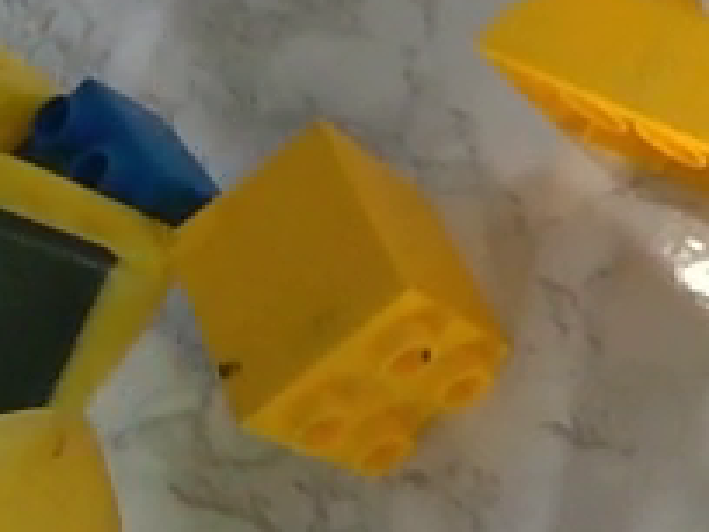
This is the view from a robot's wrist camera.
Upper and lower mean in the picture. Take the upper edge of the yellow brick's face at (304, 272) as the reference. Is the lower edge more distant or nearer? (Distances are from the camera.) nearer
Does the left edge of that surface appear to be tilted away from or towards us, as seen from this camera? away
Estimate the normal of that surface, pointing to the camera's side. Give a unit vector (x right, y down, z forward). [-0.54, -0.35, -0.77]
